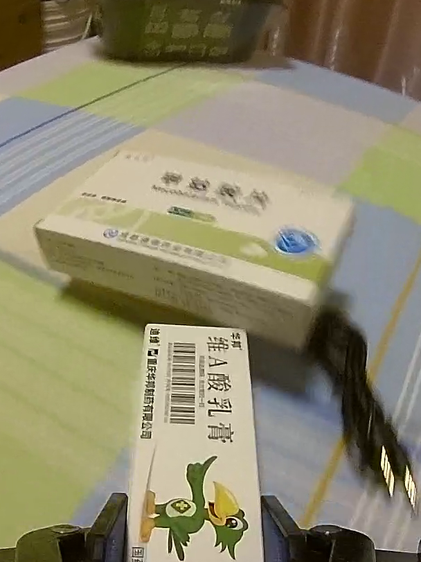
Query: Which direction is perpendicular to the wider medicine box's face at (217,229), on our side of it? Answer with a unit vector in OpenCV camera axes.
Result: x=-0.01, y=-0.70, z=-0.72
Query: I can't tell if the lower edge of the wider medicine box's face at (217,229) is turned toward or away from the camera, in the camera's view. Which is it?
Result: Toward.
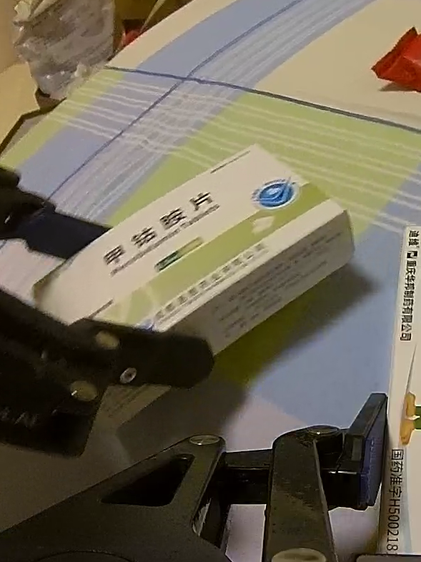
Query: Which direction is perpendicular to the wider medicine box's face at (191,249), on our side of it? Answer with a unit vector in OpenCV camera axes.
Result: x=-0.33, y=-0.65, z=-0.68
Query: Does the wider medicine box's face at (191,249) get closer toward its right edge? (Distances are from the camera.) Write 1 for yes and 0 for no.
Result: 1
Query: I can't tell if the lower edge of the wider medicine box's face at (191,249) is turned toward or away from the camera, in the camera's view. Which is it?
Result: Toward.
